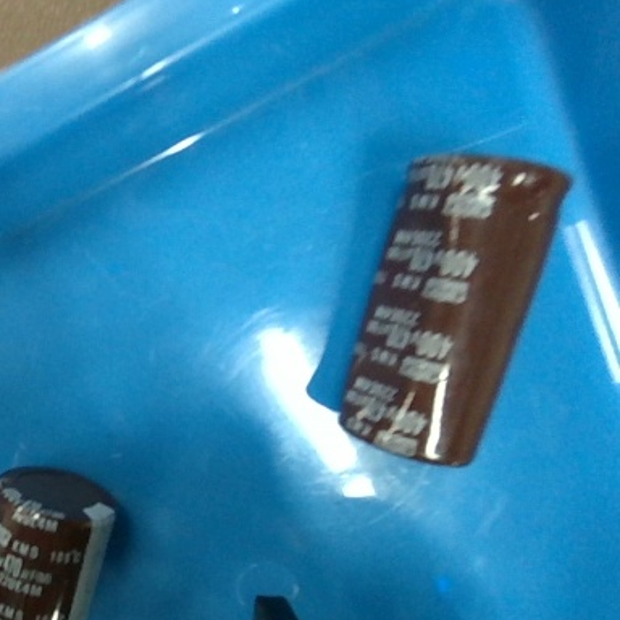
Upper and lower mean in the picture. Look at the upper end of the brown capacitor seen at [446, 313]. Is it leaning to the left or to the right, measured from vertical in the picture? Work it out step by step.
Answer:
Ends: upper [498, 157]; lower [400, 454]
Result: to the right
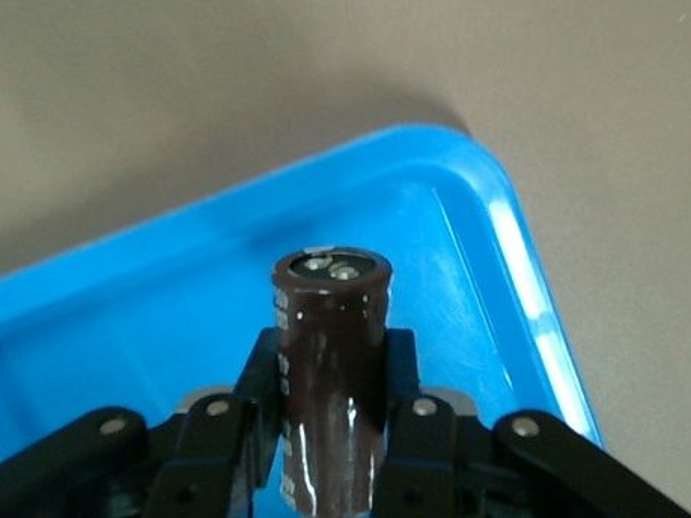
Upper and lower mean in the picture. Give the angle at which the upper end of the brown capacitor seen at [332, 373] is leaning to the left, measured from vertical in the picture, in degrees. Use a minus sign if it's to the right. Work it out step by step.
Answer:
Ends: upper [332, 247]; lower [331, 517]
Result: 0
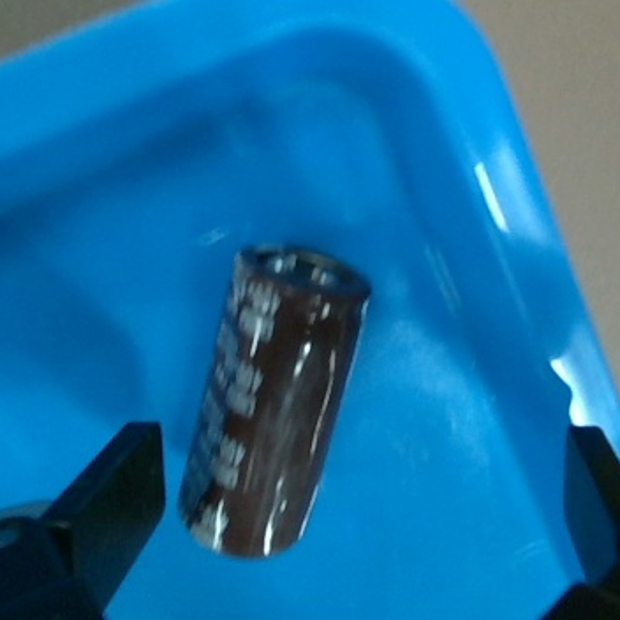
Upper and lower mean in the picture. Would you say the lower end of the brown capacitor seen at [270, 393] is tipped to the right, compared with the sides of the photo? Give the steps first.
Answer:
Ends: lower [228, 553]; upper [307, 250]
Result: no
